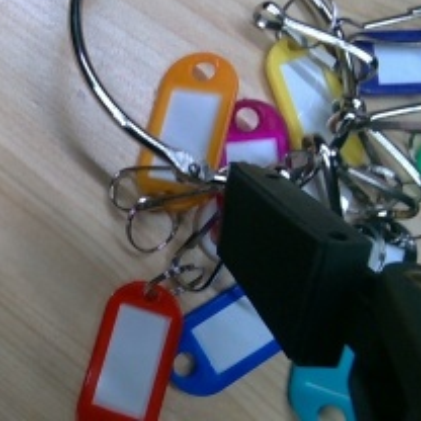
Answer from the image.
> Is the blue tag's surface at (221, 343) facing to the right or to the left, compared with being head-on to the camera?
Right
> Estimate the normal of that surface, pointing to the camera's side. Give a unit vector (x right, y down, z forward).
(0.37, -0.06, -0.93)
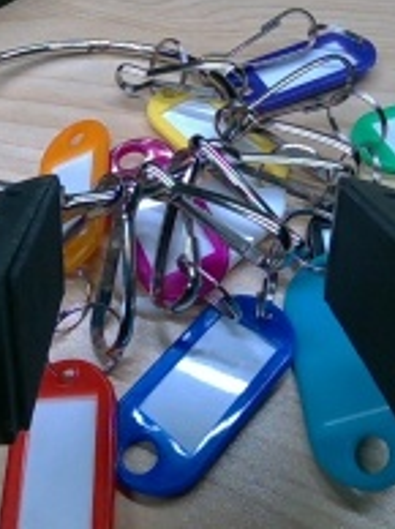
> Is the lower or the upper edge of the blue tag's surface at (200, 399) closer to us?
Lower
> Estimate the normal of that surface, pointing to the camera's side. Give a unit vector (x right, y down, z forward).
(-0.06, -0.55, -0.84)
